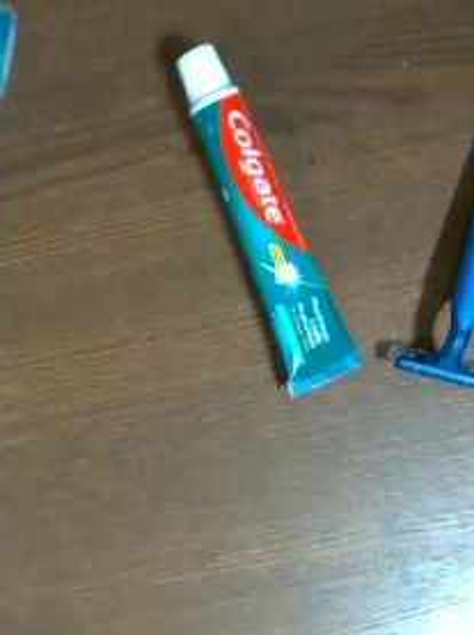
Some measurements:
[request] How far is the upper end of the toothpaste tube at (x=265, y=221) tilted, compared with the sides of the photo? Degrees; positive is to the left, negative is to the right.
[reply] 22
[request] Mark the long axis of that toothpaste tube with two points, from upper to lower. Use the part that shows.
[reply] (x=194, y=49) and (x=331, y=382)
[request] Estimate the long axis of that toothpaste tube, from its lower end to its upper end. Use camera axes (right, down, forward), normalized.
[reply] [-0.39, -0.91, -0.10]
